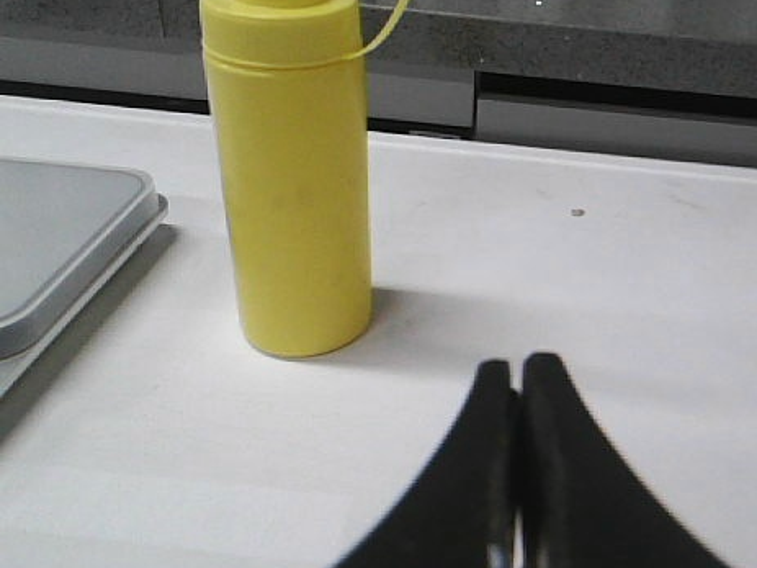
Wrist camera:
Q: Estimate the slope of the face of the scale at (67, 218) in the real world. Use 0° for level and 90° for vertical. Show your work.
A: Normal (right, down, forward): [-0.02, -0.82, -0.57]
Up: [-0.03, -0.82, -0.57]
Result: 1 deg
